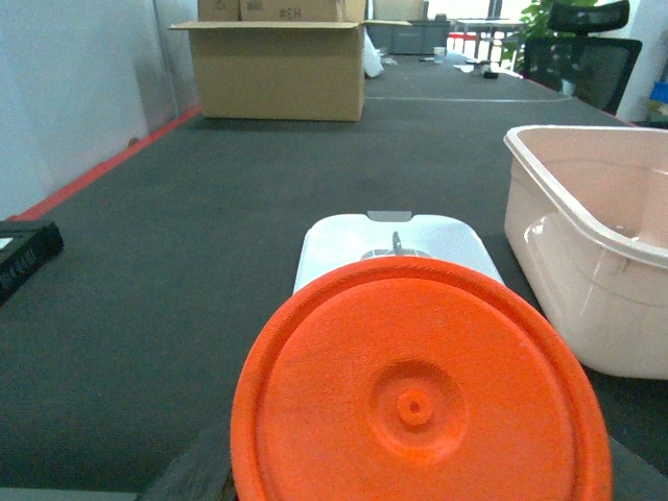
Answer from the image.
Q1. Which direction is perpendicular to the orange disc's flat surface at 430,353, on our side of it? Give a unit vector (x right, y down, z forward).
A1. [-0.03, -0.23, -0.97]

